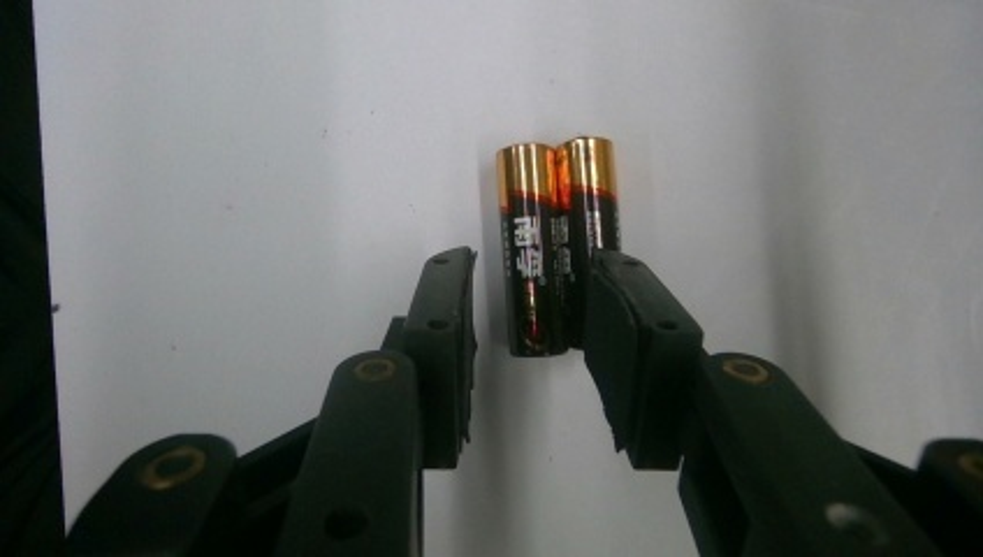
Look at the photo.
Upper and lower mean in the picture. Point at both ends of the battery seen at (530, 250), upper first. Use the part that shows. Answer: (523, 144) and (537, 355)
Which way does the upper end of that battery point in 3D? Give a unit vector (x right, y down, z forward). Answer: [-0.06, -1.00, 0.05]
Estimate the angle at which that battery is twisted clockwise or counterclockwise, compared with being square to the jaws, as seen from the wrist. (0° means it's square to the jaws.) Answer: counterclockwise by 4 deg
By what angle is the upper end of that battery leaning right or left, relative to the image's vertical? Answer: left by 4 deg
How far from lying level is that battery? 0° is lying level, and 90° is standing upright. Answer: 1 deg
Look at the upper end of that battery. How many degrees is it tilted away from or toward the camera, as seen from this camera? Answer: away from the camera by 6 deg
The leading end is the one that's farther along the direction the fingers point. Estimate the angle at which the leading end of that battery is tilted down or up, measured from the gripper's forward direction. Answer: up by 69 deg
